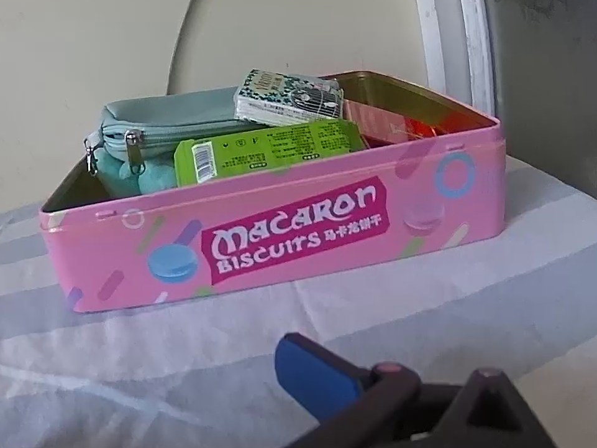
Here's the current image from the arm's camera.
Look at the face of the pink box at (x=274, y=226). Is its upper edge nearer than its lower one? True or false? True
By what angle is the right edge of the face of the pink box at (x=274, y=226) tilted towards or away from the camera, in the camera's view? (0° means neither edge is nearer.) 7° away
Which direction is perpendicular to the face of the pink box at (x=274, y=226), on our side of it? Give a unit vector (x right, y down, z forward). (0.16, 0.41, -0.90)
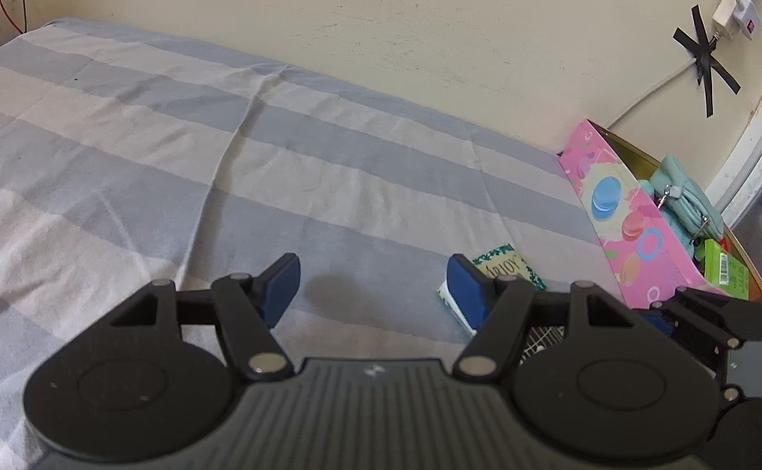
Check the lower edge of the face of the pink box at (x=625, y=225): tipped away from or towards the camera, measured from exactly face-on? Towards
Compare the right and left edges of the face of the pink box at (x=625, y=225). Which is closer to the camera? Right
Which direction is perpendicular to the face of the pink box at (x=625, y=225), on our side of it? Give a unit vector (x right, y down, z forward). (-0.94, -0.32, -0.10)
